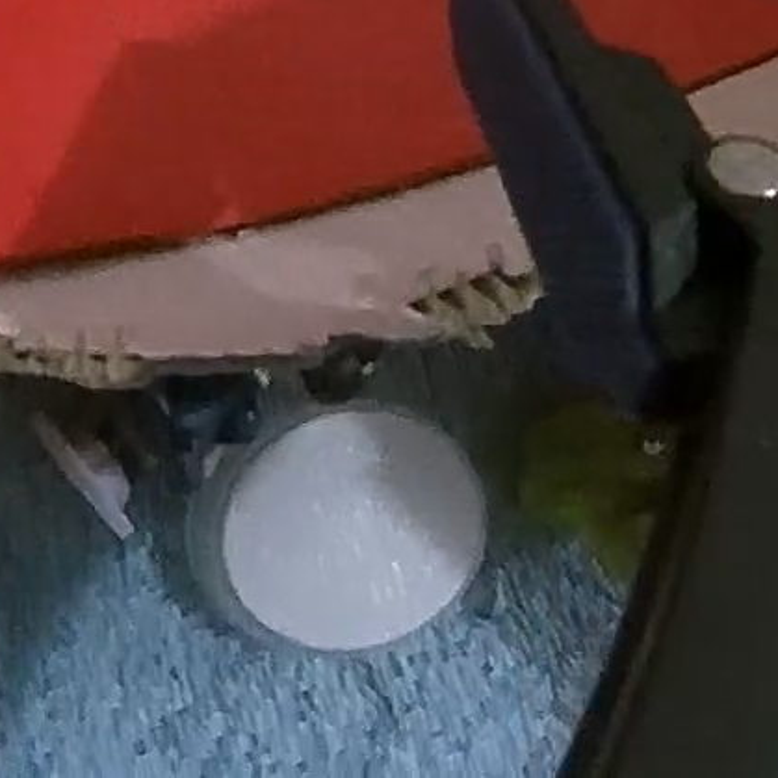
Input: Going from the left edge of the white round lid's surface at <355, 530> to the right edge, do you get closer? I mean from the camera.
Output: No
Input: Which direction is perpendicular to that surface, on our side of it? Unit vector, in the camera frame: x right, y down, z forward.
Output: x=0.34, y=-0.04, z=-0.94
